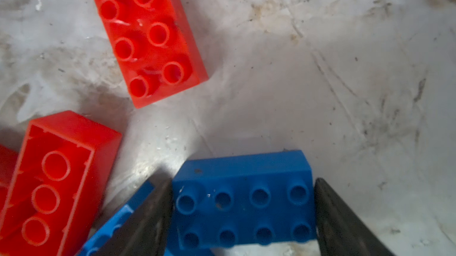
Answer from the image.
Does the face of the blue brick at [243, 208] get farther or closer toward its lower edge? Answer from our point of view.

farther

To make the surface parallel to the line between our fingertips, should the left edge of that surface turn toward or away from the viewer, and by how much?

turn it toward the viewer by 3 degrees

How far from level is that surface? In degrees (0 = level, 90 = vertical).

9 degrees

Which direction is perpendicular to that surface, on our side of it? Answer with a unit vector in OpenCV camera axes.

[-0.11, 0.16, -0.98]

